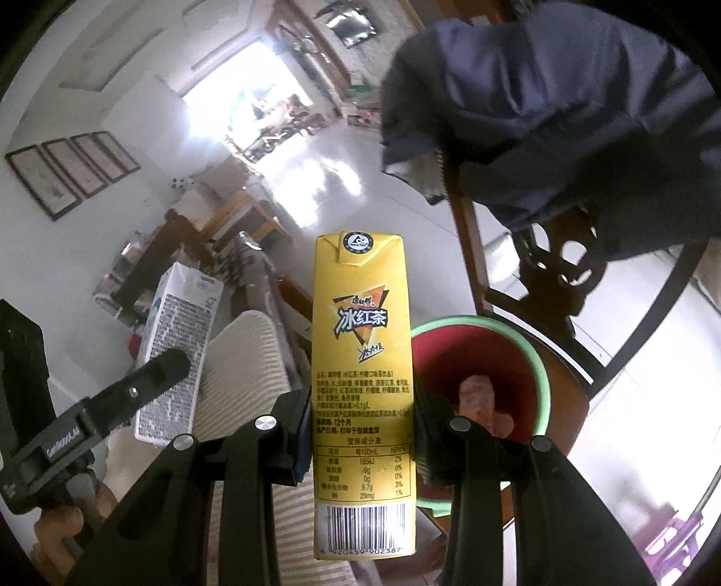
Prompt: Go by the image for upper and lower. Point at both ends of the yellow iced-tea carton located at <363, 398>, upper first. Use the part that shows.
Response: <357, 231> and <370, 560>

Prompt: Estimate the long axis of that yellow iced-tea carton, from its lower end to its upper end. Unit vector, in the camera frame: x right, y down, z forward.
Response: x=-0.04, y=-0.94, z=0.35

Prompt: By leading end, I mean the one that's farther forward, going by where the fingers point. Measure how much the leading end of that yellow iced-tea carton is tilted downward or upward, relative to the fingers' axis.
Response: 57° upward

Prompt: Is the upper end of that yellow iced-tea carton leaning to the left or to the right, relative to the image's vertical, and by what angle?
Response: 2° to the left

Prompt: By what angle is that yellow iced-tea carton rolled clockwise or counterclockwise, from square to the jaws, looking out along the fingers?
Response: 3° counterclockwise

